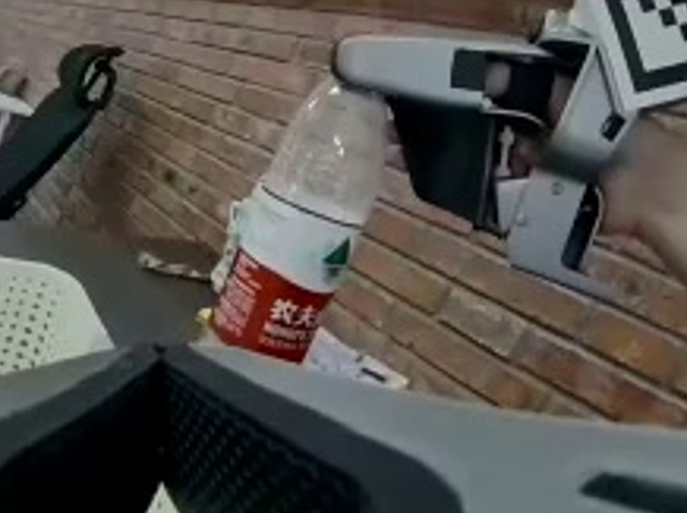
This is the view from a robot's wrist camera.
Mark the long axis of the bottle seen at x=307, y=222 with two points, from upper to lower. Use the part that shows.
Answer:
x=356, y=88 and x=250, y=355
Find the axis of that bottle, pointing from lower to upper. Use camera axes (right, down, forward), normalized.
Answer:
[0.38, -0.91, -0.15]
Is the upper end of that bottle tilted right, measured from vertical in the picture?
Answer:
yep
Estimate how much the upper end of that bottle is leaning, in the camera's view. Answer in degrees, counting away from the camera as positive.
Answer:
-7
